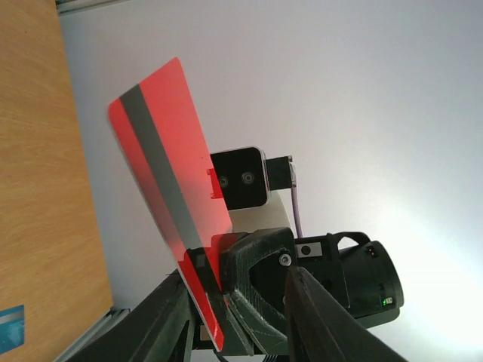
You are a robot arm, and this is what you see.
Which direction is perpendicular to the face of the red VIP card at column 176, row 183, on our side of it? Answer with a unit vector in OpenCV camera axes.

(0.97, -0.15, -0.19)

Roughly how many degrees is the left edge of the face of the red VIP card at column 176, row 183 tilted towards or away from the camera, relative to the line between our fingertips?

76 deg towards

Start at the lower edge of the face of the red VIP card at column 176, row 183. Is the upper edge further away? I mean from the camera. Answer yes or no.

yes

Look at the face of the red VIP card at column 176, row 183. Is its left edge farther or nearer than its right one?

nearer

